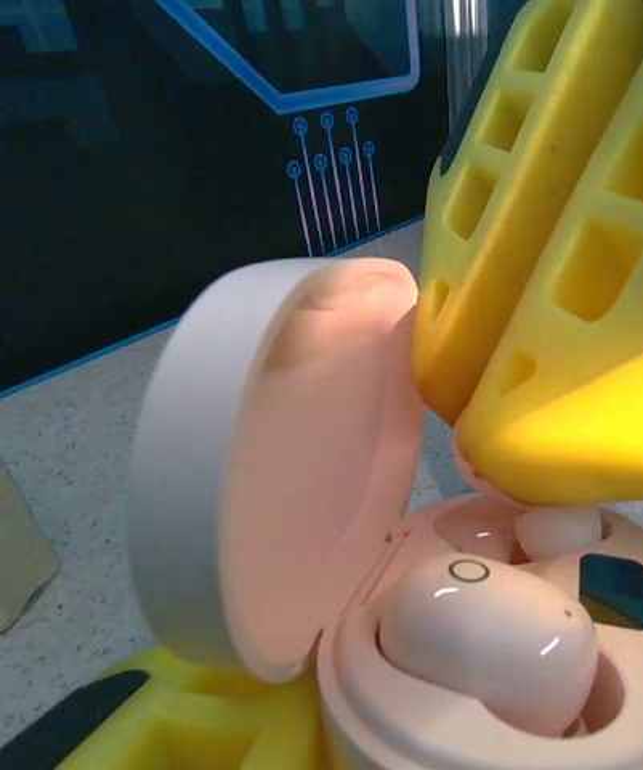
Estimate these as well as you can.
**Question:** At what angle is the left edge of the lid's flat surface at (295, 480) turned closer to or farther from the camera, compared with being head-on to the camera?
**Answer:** Closer to the camera by 65 degrees.

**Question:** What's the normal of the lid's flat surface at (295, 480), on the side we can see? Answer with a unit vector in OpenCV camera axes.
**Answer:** (0.92, 0.02, -0.39)

